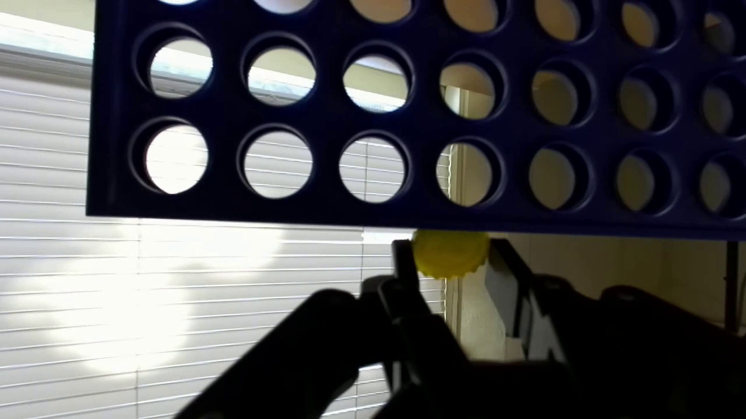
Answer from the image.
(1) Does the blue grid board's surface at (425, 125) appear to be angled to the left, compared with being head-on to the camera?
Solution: No
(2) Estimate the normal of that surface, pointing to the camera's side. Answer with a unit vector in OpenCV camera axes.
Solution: (0.12, -0.02, -0.99)
